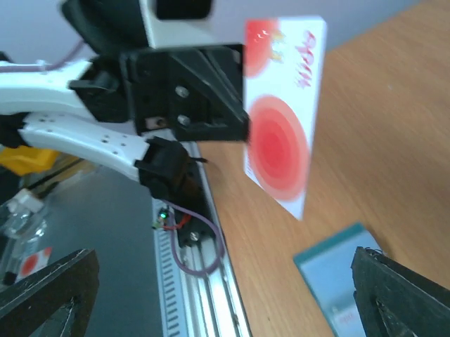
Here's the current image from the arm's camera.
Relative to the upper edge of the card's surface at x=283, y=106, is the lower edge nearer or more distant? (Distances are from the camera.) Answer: more distant
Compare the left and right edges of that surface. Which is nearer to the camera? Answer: the right edge
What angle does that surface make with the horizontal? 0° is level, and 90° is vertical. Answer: 61 degrees
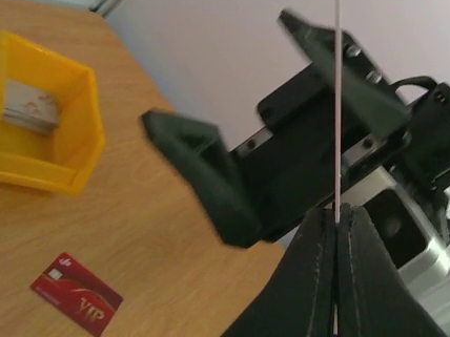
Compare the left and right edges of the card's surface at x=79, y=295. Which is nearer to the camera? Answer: the left edge
